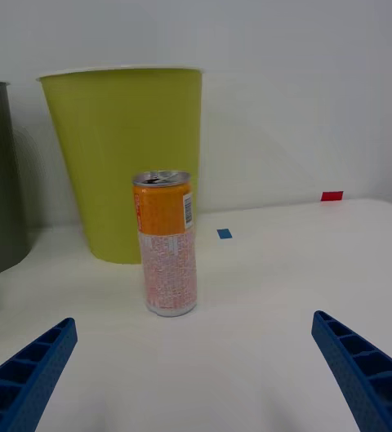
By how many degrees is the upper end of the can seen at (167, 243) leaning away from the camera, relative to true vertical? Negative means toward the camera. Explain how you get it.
Ends: upper (161, 170); lower (172, 316)
Axis, lower to upper (right, down, forward): x=-0.03, y=-0.94, z=-0.35
Up: x=-0.04, y=-0.94, z=-0.34
Result: -1
